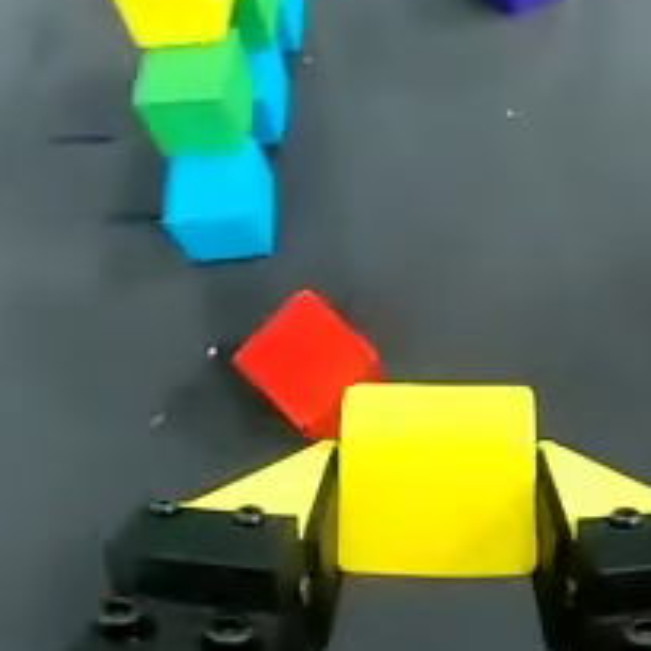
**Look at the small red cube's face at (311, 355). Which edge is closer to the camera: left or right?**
The right edge

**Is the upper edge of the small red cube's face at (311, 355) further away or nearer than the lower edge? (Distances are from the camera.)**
Further away

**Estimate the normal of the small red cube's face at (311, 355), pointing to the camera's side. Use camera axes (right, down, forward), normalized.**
[-0.15, -0.32, -0.94]

